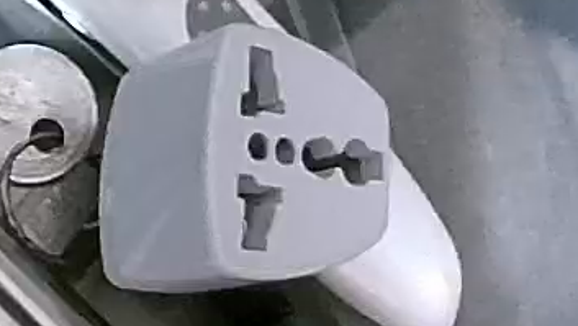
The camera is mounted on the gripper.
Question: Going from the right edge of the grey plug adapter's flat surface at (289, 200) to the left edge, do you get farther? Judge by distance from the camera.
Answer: Nope

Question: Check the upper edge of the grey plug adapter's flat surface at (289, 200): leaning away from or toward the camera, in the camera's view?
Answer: Away

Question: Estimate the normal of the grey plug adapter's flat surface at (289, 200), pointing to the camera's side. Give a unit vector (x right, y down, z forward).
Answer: x=0.65, y=-0.17, z=-0.74

